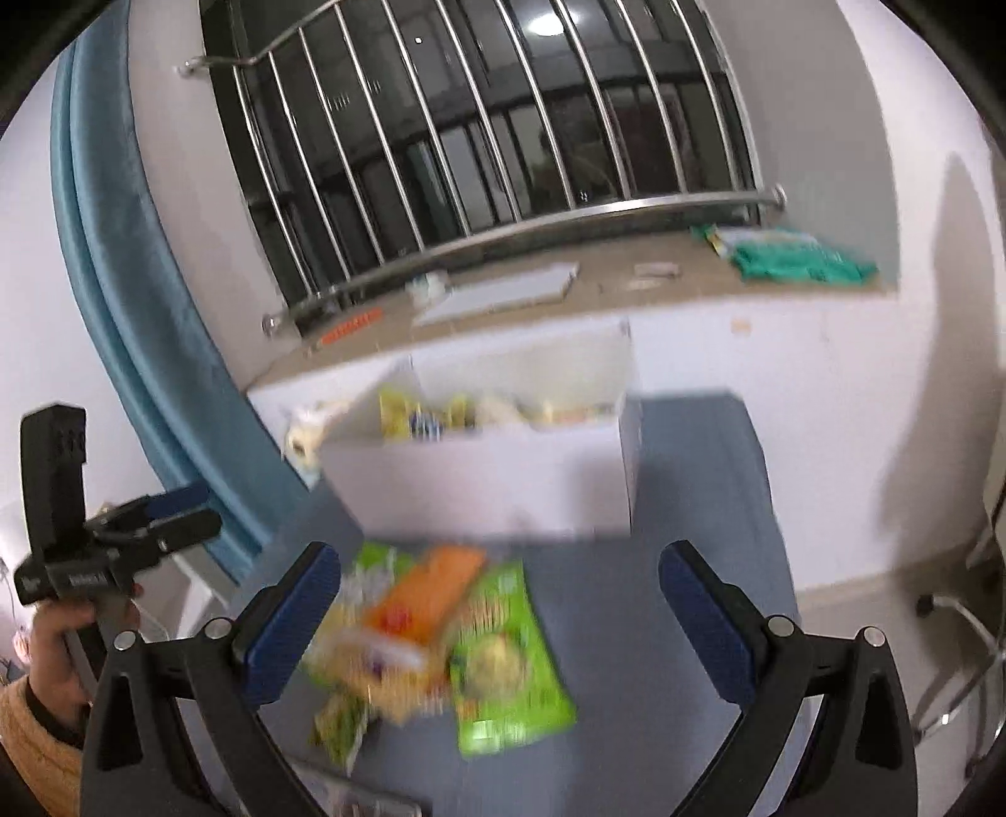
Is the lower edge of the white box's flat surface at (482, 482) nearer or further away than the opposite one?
Further away.

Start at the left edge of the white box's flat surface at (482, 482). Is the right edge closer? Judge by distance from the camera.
Yes.

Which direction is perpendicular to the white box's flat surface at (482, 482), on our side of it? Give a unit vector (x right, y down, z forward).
x=-0.23, y=0.55, z=-0.81

